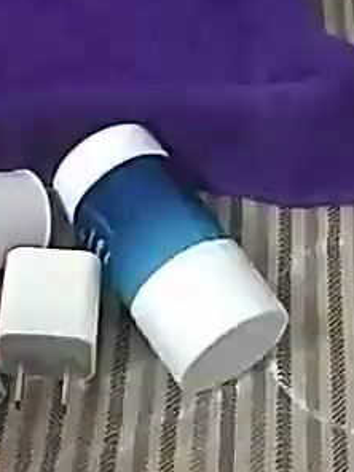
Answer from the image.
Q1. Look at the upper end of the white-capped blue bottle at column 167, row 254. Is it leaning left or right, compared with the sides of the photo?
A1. Left.

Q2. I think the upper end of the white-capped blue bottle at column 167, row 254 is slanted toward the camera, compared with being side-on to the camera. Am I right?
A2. No.

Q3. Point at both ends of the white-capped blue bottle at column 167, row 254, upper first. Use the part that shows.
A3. column 91, row 135 and column 243, row 372

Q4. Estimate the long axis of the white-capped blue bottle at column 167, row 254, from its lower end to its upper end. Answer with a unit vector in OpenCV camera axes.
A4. [-0.49, -0.75, 0.43]

